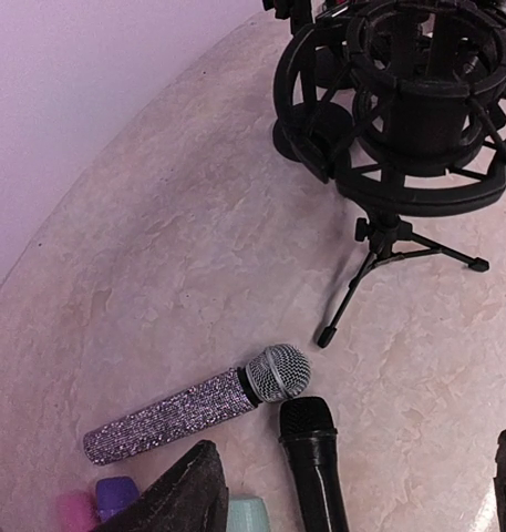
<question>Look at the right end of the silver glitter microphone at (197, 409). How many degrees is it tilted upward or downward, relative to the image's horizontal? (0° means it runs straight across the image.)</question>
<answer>23° up</answer>
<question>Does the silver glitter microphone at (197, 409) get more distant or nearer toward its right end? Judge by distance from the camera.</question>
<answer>nearer</answer>
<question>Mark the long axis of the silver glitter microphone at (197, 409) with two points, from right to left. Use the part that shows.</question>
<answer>(307, 359) and (86, 454)</answer>
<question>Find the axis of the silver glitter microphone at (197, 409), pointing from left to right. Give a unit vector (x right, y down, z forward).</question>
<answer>[0.90, -0.43, -0.11]</answer>
